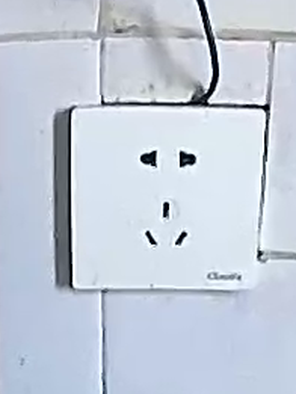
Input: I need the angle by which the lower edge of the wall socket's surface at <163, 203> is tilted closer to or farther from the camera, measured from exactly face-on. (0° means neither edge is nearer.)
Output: 15 degrees farther from the camera
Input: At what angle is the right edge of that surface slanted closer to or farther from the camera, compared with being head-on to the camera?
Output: 3 degrees farther from the camera
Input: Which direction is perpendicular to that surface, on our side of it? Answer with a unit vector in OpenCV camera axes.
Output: [0.04, 0.25, -0.97]
